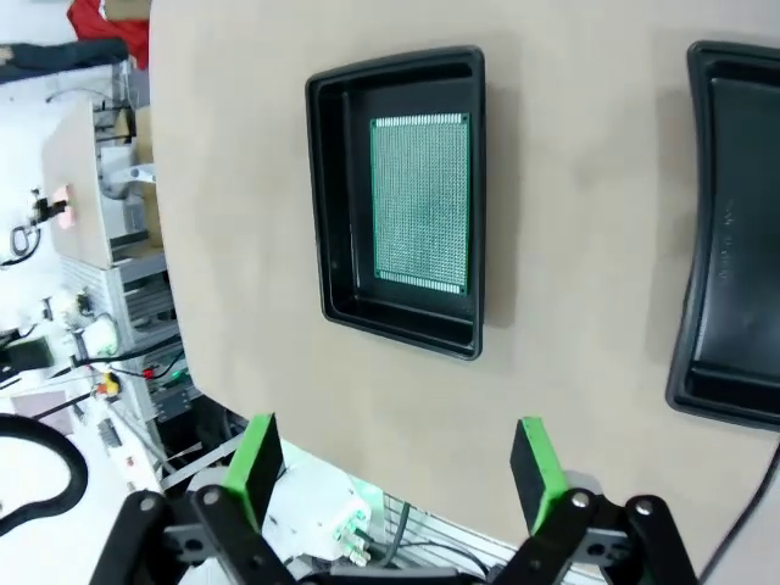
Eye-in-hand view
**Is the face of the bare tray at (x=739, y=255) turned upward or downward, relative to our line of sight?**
Down.

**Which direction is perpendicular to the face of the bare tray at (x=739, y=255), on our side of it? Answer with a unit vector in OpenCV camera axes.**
x=-0.61, y=0.26, z=-0.75

